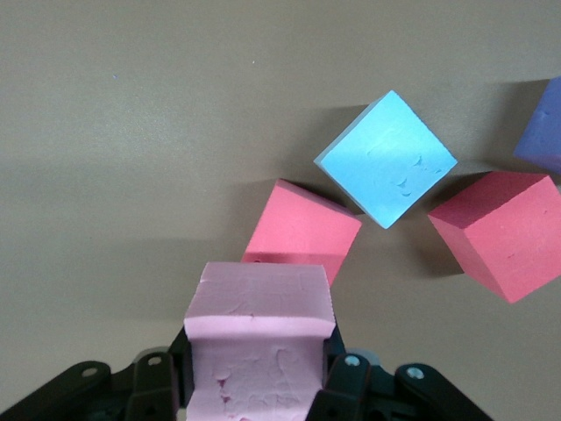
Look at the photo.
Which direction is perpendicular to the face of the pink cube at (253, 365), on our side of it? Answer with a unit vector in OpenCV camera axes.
[0.01, 0.10, -1.00]
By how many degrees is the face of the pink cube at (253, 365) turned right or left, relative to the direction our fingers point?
1 deg right.
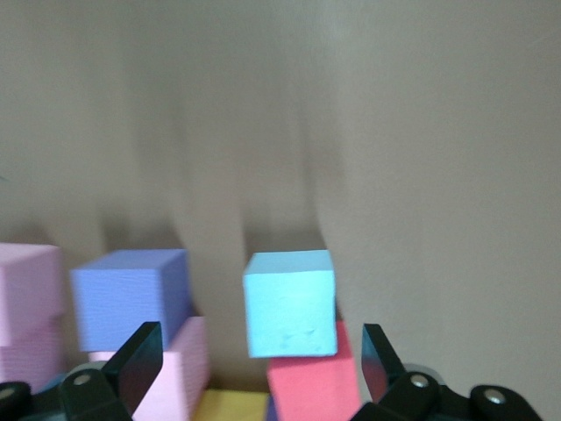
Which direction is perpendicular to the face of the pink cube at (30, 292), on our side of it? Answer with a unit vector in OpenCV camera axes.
[0.99, 0.03, -0.10]
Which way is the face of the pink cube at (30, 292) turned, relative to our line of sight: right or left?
Right.
